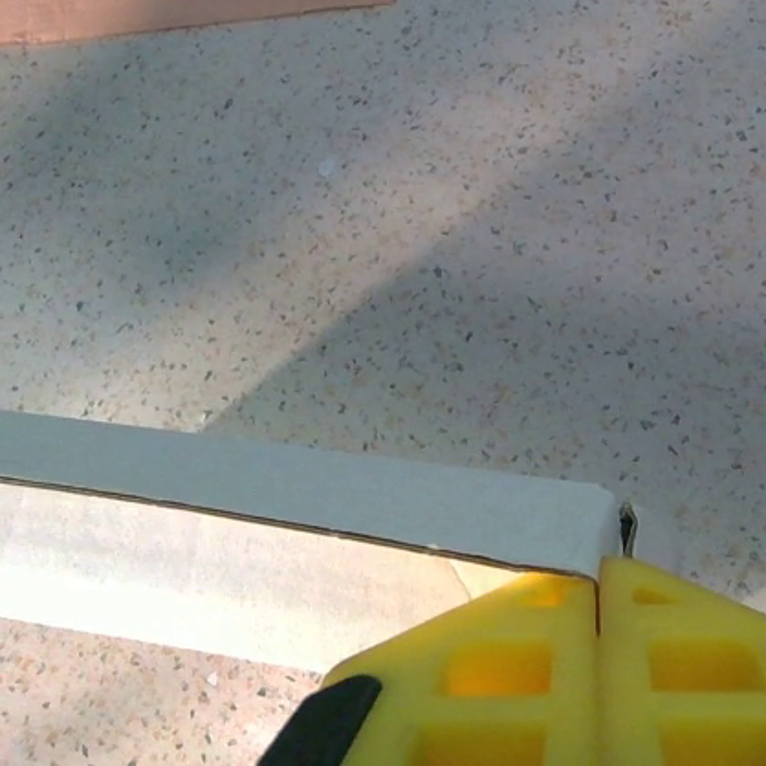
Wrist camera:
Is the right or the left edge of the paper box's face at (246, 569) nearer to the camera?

right

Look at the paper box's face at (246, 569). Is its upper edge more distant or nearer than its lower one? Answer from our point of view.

nearer

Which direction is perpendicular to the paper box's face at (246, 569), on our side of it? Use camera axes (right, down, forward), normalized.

x=-0.44, y=0.51, z=-0.74

